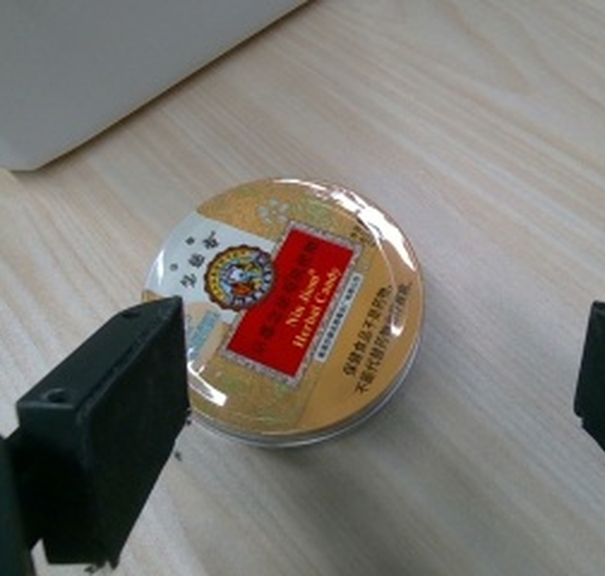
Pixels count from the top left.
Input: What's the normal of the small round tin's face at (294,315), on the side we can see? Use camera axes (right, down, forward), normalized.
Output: x=-0.08, y=-0.43, z=-0.90
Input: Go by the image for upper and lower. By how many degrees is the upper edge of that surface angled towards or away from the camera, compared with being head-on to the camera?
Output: Away from the camera by 22 degrees
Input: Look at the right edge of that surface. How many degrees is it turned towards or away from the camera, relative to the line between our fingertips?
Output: Towards the camera by 2 degrees
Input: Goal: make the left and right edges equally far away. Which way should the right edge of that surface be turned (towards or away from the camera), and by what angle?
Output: Turn it away from the camera by 6 degrees
